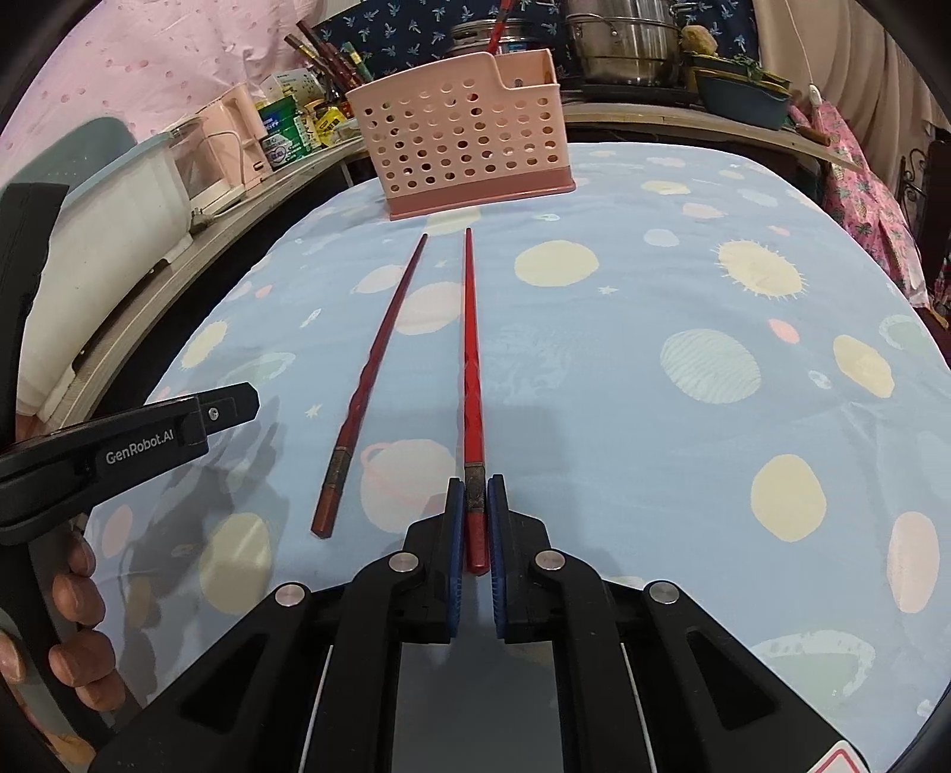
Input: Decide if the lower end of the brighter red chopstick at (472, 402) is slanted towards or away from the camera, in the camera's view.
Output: Towards.
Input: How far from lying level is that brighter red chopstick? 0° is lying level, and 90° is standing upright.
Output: 1 degree.
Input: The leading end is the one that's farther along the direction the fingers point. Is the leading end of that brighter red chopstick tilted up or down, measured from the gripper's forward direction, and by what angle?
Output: Up by 34 degrees.
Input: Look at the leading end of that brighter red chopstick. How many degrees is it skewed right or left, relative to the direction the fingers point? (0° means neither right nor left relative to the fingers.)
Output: Left by 2 degrees.
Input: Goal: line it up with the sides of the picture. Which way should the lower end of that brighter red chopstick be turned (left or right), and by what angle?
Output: Turn it left by 2 degrees.
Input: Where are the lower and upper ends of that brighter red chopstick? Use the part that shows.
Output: (478, 575) and (467, 228)
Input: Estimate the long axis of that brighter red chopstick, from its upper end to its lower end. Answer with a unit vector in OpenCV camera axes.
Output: x=0.03, y=0.73, z=-0.68
